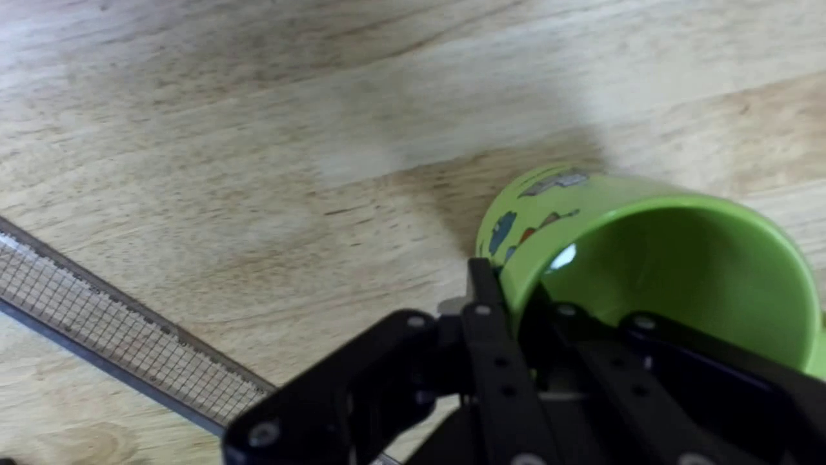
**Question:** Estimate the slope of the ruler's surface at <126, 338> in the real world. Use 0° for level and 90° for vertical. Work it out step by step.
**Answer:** Normal (right, down, forward): [0.02, 0.33, -0.94]
Up: [0.01, 0.34, -0.94]
Result: 1 degree

